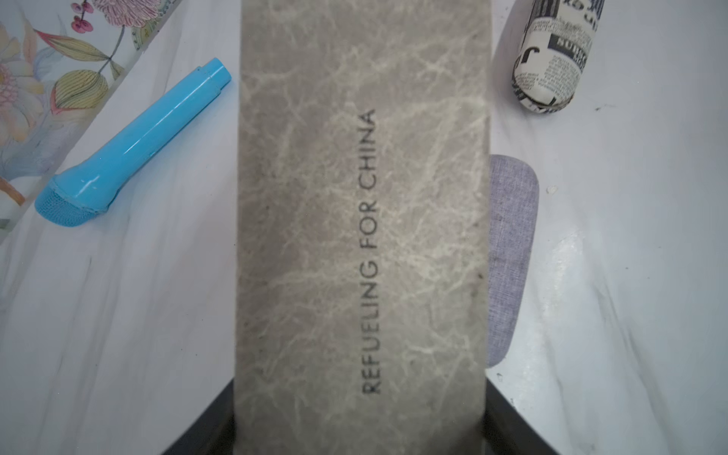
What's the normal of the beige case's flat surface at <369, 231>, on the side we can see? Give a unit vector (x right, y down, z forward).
[0.00, 0.04, -1.00]
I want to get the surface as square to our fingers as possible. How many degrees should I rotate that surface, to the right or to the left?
turn it to the right by 1°
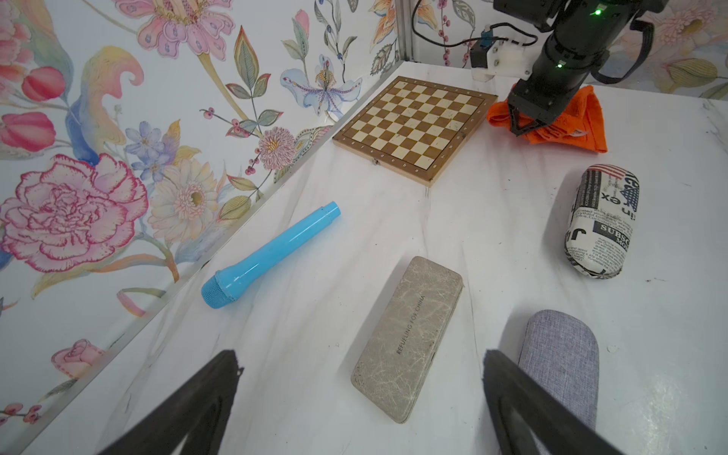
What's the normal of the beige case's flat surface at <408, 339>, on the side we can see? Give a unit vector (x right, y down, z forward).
[-0.22, -0.55, -0.80]
